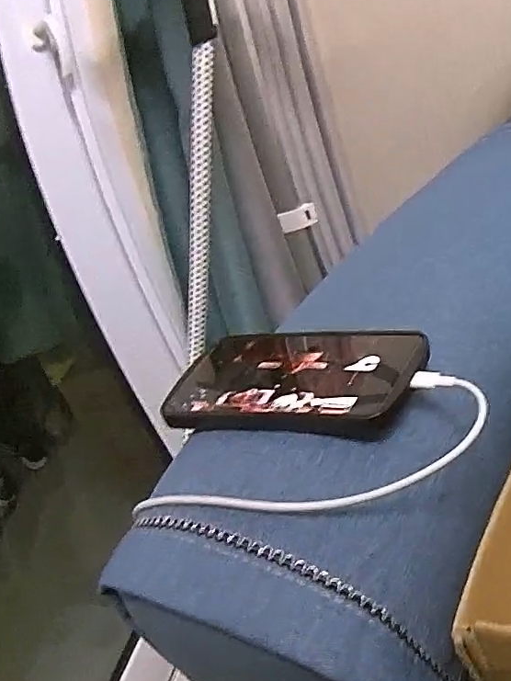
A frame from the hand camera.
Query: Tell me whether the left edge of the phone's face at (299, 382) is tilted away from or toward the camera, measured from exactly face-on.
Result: away
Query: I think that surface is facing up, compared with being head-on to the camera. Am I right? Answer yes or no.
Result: yes
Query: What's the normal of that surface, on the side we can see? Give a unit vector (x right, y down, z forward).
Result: x=-0.35, y=-0.82, z=-0.45
